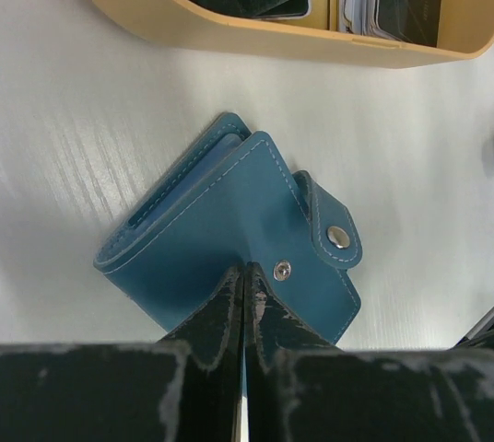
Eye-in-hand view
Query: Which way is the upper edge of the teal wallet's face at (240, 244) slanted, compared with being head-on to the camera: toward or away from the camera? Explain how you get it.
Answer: Normal (right, down, forward): x=0.48, y=0.17, z=-0.86
Result: Toward.
